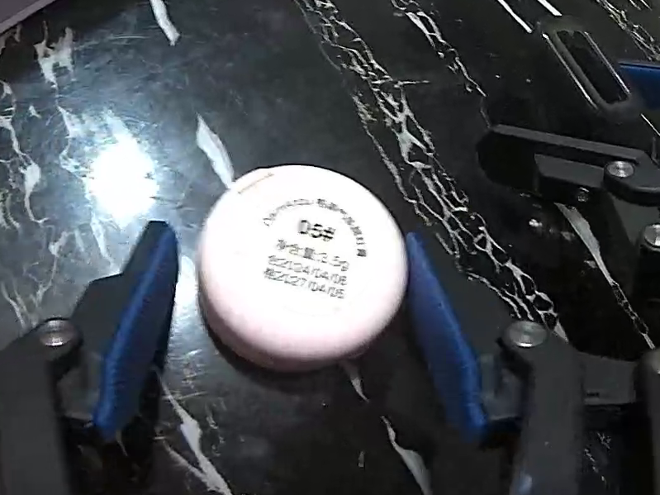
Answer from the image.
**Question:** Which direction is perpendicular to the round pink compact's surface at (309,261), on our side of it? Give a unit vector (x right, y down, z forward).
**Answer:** x=0.16, y=-0.41, z=-0.90

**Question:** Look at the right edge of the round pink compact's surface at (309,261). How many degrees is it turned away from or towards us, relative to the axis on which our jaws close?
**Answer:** Away by 4°

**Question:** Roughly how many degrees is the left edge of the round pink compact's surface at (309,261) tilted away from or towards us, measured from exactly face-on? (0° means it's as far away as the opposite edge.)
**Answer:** Towards by 8°

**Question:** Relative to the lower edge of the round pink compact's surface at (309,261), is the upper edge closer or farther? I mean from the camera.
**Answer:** Farther

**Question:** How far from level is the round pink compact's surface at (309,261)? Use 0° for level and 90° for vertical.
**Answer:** 5°

